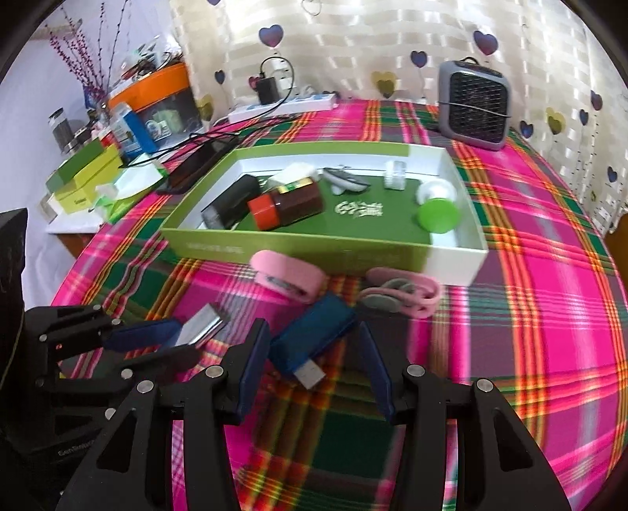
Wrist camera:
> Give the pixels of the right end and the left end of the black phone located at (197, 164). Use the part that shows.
(235, 132) and (161, 198)
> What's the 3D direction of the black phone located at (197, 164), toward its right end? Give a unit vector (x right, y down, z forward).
x=0.28, y=-0.75, z=0.60
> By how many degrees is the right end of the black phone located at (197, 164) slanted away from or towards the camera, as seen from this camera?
away by 41°
